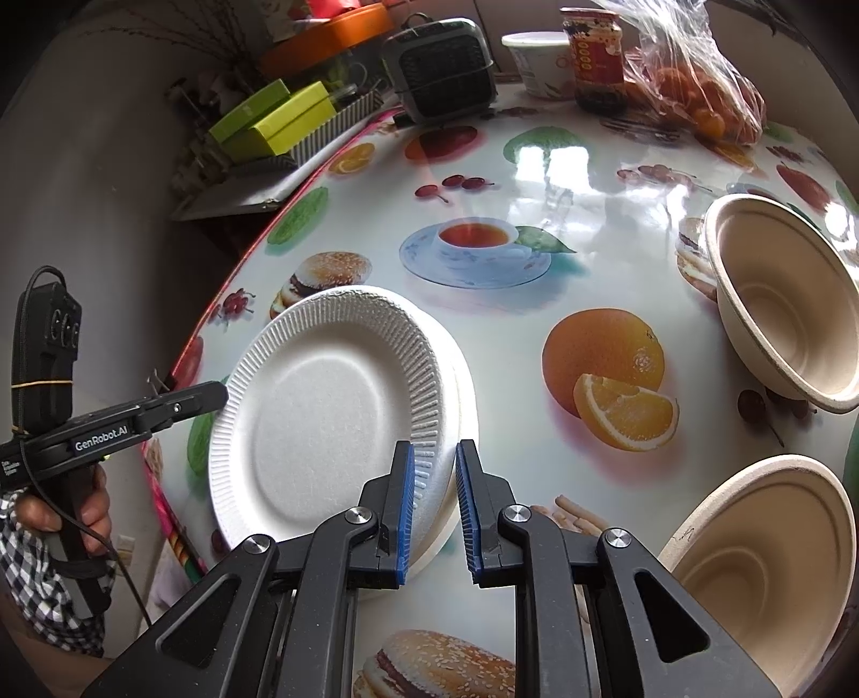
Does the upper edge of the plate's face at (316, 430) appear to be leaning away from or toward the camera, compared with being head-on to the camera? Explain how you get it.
Normal (right, down, forward): (-0.35, -0.43, -0.83)
Result: away
